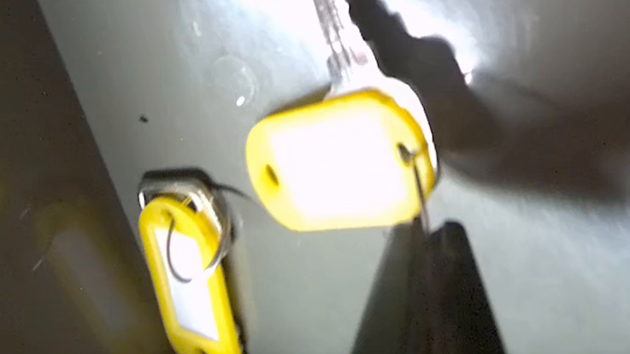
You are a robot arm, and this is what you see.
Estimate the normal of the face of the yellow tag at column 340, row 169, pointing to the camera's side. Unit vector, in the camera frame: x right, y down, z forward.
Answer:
x=-0.51, y=0.54, z=-0.66
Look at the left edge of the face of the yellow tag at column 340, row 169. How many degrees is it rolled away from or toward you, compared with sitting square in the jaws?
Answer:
Away by 21°
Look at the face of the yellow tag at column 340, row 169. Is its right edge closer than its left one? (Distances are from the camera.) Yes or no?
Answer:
Yes
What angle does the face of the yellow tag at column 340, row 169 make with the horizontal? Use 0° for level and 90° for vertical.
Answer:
3°
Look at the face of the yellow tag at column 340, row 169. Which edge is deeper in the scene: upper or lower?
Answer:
Lower
